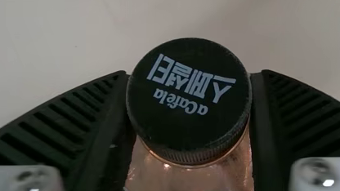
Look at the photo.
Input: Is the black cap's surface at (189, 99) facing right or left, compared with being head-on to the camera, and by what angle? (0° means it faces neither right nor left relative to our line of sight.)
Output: Left by 5°
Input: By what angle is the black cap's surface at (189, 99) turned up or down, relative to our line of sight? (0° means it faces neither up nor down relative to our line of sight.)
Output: Up by 24°
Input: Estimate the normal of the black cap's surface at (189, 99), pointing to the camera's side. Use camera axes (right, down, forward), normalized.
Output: (-0.13, -0.42, -0.90)
